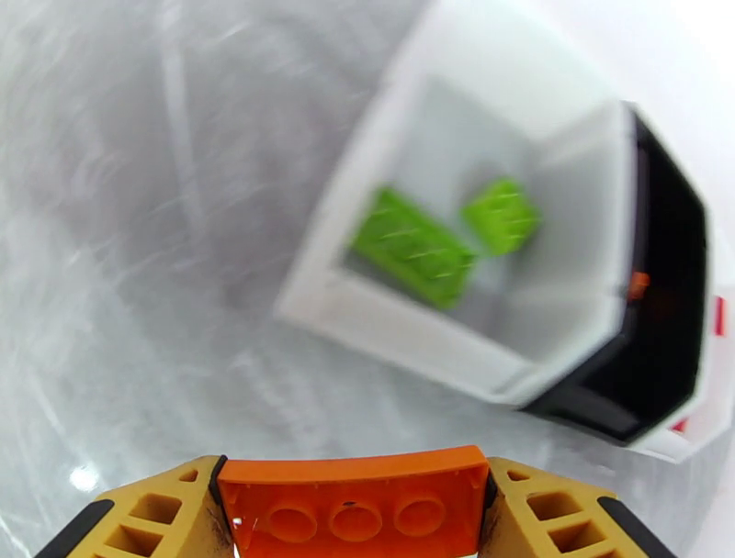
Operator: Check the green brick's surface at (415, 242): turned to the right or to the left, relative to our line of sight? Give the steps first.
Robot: Normal (right, down, forward): x=0.26, y=0.10, z=-0.96
Result: To the right
